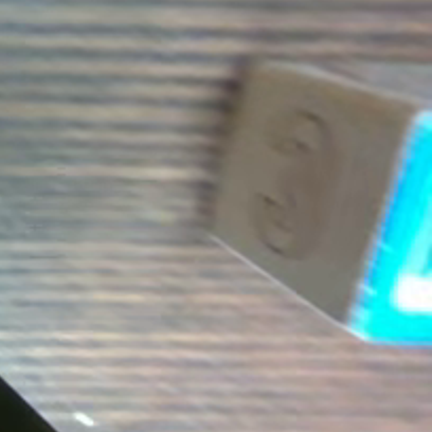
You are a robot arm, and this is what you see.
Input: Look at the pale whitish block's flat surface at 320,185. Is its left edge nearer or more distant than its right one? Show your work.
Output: Normal (right, down, forward): x=-0.83, y=0.00, z=-0.56
Result: more distant
